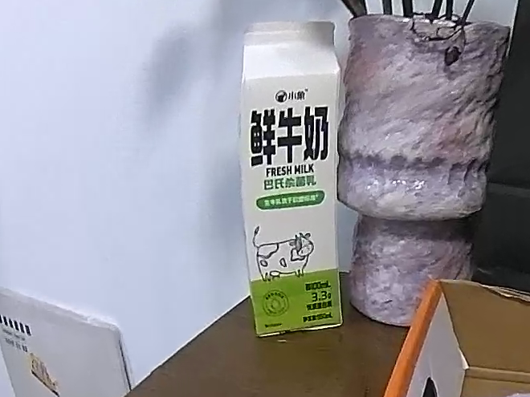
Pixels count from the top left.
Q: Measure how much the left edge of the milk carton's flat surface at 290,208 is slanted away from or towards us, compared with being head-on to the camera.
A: Towards by 5 degrees
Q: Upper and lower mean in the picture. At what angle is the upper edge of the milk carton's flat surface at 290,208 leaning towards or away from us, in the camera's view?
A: Towards by 15 degrees
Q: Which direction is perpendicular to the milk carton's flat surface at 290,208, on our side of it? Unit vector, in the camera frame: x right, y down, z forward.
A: (0.05, 0.24, -0.97)
